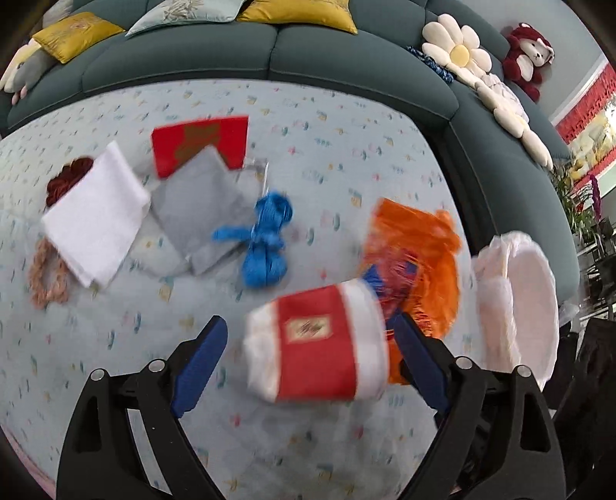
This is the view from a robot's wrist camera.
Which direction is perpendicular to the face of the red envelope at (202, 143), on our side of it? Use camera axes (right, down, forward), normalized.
[0.31, 0.62, -0.72]

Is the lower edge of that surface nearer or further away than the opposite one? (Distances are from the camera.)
further away

